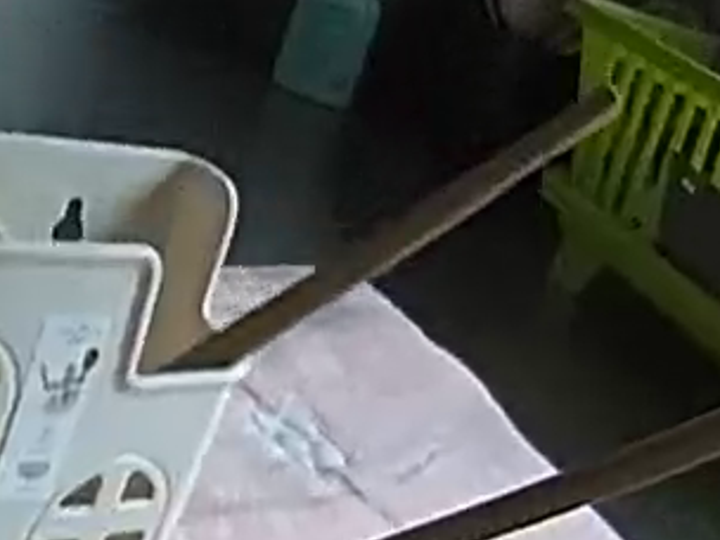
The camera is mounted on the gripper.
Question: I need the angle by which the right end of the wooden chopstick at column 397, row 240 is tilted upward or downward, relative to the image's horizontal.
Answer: Upward by 32 degrees

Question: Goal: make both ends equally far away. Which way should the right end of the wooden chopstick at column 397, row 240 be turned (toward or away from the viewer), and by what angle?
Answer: Turn it away from the viewer by 10 degrees

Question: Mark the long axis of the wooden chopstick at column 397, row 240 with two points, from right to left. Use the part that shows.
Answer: column 614, row 98 and column 175, row 378

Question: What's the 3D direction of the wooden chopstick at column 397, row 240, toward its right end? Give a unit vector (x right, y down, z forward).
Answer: x=0.84, y=-0.51, z=-0.20

